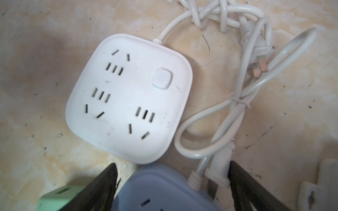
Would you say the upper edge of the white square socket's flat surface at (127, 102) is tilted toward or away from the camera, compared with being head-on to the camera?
Away from the camera
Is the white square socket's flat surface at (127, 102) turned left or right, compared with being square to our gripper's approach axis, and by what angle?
Left by 3°
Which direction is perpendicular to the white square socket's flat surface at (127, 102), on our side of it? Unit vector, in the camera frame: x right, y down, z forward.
[-0.05, -0.19, -0.98]
